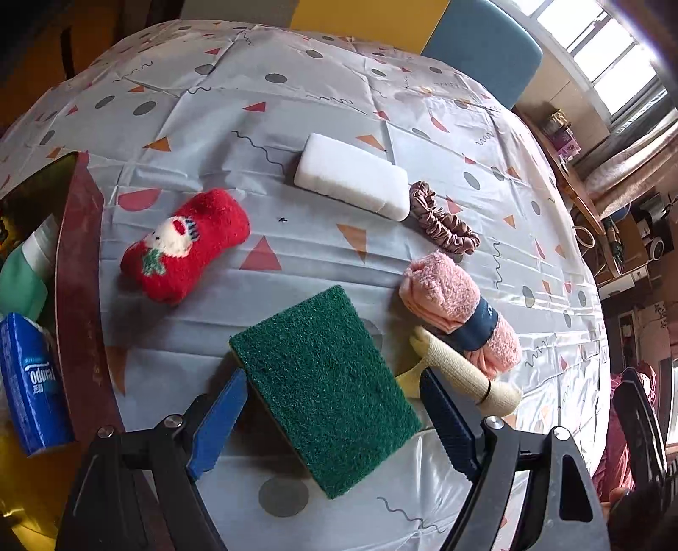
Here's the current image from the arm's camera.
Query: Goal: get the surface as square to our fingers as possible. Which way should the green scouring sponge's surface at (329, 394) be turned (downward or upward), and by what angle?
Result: Turn it 34° downward
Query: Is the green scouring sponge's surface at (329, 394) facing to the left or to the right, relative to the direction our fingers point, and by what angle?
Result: 18° to the right
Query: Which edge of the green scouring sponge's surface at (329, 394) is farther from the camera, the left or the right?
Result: The right edge
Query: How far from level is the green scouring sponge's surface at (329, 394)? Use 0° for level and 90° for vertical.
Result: 2°
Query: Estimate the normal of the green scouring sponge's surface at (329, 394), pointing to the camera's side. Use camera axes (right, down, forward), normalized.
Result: x=0.30, y=-0.38, z=-0.88
